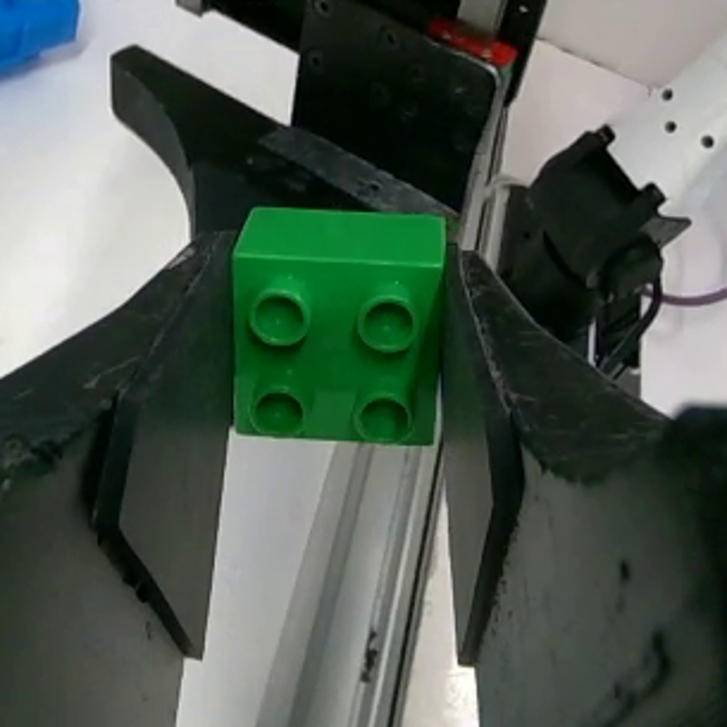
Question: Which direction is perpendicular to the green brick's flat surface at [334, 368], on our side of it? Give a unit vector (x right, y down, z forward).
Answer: (-0.04, 0.55, -0.83)

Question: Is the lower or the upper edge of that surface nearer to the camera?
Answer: upper

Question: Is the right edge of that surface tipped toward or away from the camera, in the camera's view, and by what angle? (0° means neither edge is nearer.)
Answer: toward by 4 degrees

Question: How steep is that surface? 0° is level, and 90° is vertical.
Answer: 65 degrees

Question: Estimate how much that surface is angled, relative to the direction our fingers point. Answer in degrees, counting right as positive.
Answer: -1

